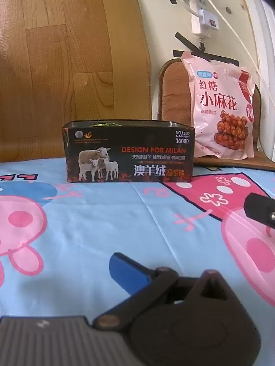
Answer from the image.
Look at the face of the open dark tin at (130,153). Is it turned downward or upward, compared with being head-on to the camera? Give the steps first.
Normal (right, down, forward): [0.16, 0.34, -0.93]
Result: Downward.
